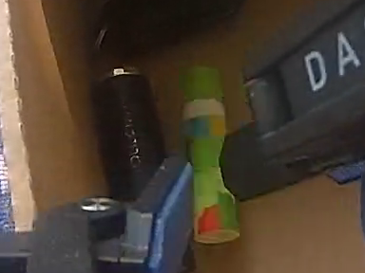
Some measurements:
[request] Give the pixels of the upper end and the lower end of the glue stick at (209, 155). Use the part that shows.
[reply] (198, 65) and (222, 244)
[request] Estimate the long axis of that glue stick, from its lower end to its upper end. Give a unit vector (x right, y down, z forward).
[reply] [-0.09, -0.84, 0.53]
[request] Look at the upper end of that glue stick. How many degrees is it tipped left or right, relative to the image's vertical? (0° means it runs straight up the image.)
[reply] left by 8°
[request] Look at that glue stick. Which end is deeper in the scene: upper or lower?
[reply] upper
